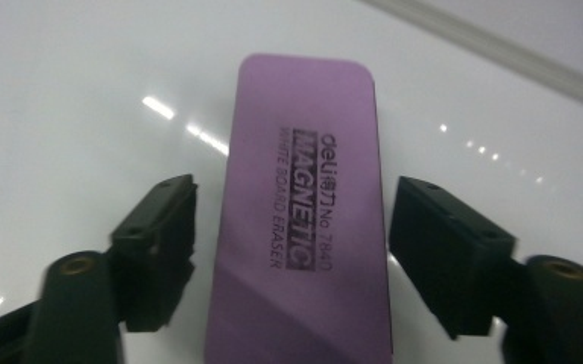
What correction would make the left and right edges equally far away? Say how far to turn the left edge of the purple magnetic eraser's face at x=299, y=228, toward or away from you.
turn it away from me by 8 degrees
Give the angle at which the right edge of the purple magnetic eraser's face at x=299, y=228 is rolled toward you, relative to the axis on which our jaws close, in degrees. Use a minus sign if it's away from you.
-1
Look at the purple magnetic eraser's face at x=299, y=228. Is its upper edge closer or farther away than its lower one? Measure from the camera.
farther away
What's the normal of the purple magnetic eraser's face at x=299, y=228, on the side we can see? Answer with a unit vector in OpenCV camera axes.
[0.11, -0.35, -0.93]
